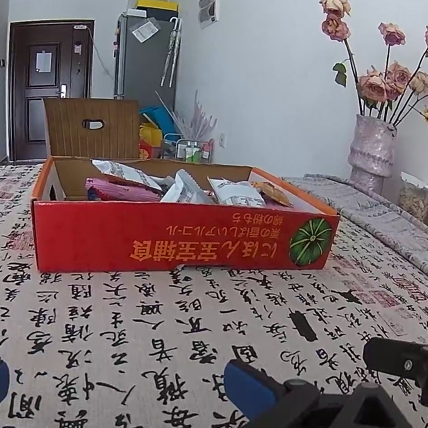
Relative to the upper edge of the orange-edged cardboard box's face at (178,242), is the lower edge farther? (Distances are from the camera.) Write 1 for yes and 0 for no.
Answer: 1
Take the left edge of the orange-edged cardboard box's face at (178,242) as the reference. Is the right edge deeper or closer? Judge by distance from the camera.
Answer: Deeper.
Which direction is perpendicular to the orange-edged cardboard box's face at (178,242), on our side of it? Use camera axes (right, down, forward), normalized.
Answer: [0.36, 0.39, -0.85]
